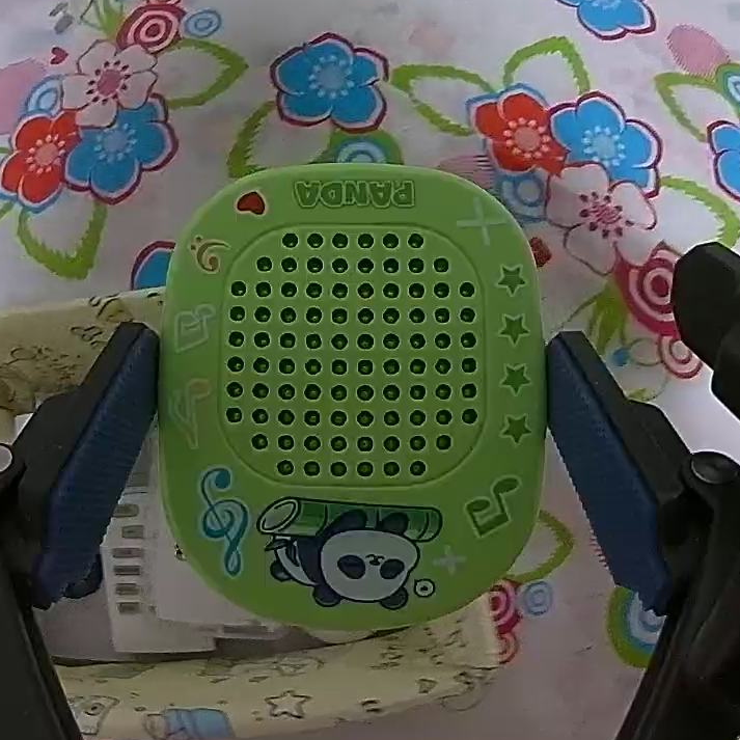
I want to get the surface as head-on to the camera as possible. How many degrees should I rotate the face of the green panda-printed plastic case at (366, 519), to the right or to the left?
turn it to the left by 2 deg

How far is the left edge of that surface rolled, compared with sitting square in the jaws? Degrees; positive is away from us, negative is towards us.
1

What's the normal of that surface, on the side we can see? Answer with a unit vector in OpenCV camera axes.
x=0.03, y=-0.03, z=-1.00

